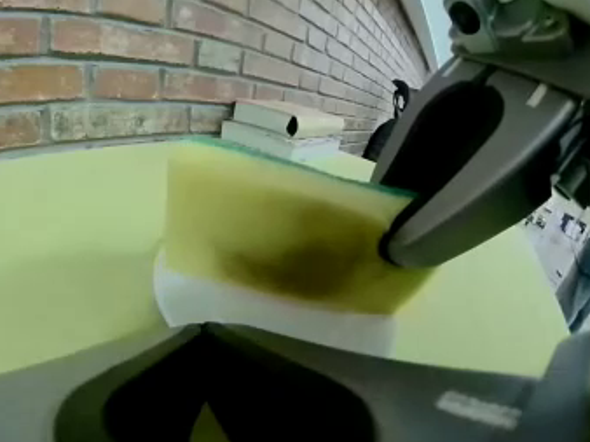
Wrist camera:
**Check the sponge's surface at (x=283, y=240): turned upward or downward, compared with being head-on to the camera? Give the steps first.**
Normal (right, down, forward): x=0.09, y=0.59, z=-0.80
Result: Downward.

